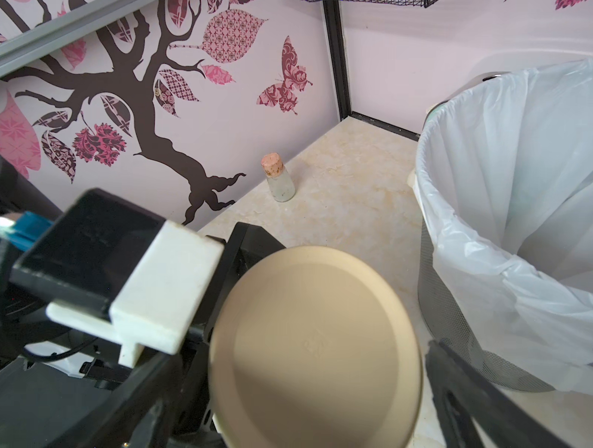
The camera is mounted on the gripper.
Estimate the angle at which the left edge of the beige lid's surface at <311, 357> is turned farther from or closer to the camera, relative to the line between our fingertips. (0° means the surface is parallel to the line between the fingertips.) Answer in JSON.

{"direction": "closer", "degrees": 4}

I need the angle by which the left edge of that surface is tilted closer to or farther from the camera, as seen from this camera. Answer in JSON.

{"direction": "closer", "degrees": 5}

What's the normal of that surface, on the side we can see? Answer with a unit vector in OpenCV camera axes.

(0.04, -0.49, -0.87)

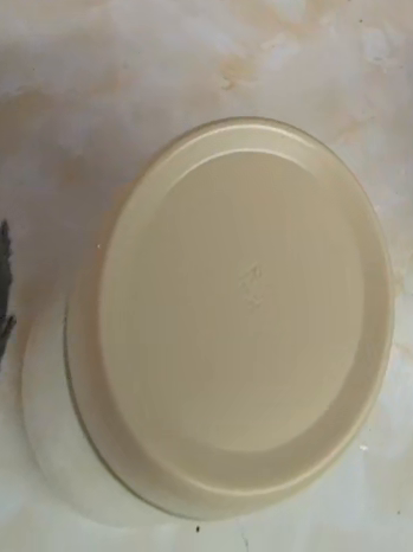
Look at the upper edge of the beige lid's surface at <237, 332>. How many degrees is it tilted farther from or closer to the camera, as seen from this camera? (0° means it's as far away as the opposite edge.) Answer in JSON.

{"direction": "farther", "degrees": 7}

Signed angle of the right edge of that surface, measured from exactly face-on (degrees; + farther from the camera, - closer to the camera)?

21

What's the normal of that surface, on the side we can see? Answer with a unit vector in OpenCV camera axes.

(0.33, -0.16, -0.93)

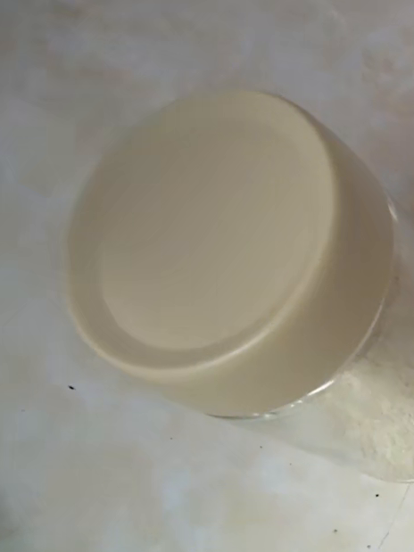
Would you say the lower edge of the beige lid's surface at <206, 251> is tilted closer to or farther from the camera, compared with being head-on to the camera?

closer

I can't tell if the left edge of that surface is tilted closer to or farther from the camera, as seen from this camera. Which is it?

farther

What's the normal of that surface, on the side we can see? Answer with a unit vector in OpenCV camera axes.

(-0.66, -0.41, -0.64)

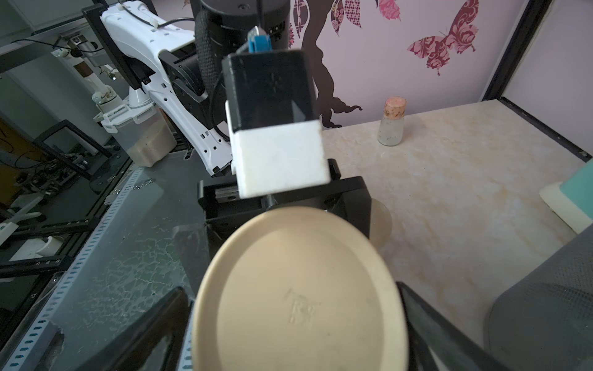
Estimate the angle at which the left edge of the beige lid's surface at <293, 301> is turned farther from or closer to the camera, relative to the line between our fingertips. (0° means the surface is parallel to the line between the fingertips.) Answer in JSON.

{"direction": "closer", "degrees": 3}

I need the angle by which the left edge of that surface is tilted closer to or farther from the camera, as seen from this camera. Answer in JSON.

{"direction": "closer", "degrees": 4}

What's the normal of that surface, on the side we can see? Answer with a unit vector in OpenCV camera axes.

(0.07, -0.35, -0.94)

